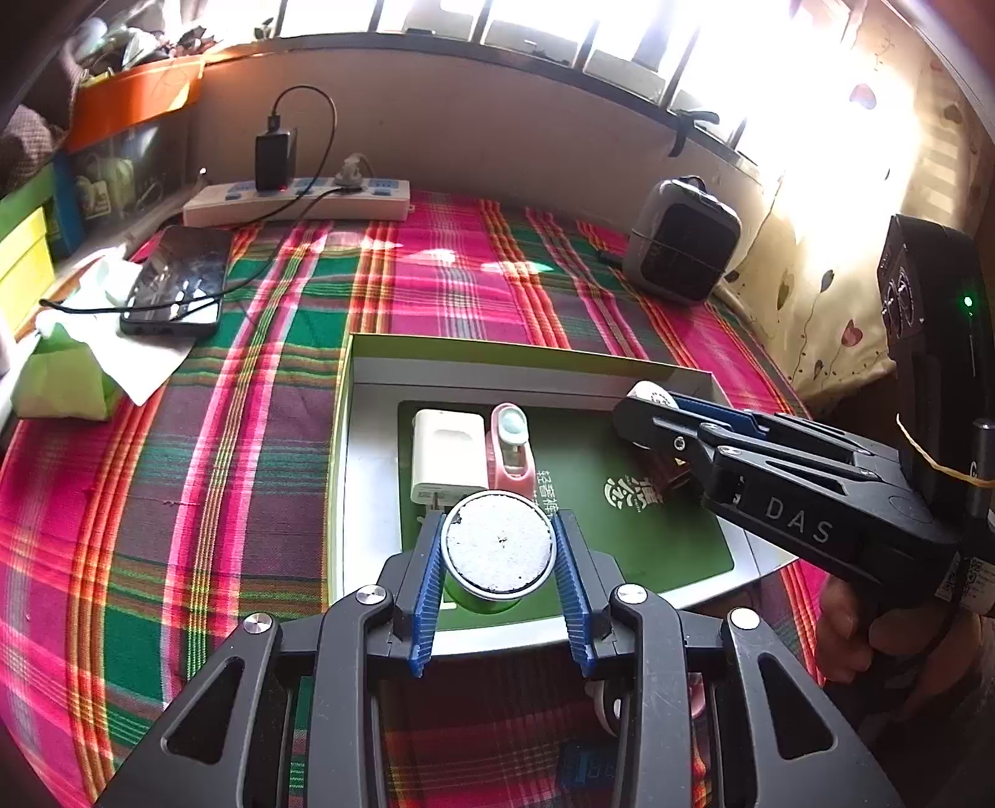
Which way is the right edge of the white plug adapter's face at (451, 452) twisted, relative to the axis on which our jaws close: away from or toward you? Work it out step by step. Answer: Normal (right, down, forward): x=0.26, y=-0.64, z=-0.72
Line between the fingertips: x=1.00, y=0.01, z=0.02
Result: Away
